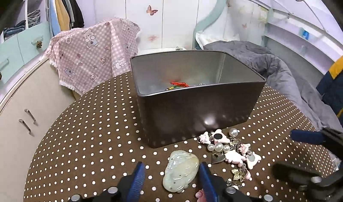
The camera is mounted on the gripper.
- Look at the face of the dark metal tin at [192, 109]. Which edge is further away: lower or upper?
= Lower.
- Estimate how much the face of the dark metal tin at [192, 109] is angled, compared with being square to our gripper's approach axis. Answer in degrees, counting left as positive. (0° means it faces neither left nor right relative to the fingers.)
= -22
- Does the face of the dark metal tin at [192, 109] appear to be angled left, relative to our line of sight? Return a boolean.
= False
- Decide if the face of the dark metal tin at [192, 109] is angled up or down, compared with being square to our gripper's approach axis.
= Down.
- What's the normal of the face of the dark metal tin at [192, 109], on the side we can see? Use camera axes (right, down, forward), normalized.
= (0.31, 0.58, -0.75)
